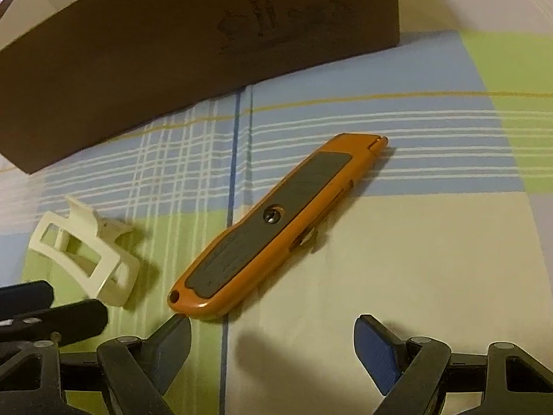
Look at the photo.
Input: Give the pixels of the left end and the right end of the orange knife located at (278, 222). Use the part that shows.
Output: (181, 319) and (375, 126)
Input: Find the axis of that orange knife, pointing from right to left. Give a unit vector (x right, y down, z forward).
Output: x=-0.70, y=0.69, z=-0.20
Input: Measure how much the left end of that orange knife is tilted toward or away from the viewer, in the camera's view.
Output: Toward by 11 degrees.
